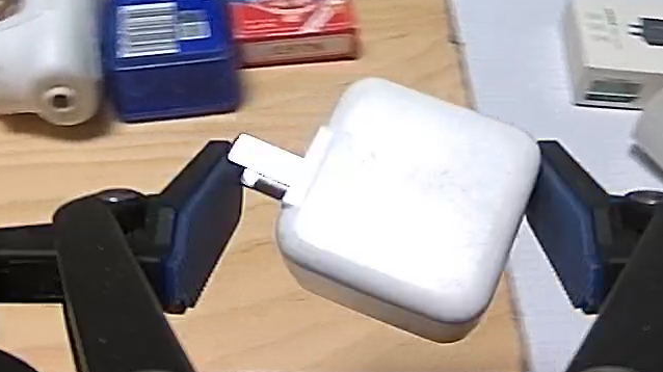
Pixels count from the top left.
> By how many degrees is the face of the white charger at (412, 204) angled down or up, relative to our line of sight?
Up by 22 deg
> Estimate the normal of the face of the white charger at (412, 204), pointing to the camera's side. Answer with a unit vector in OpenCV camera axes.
(-0.08, -0.40, -0.91)
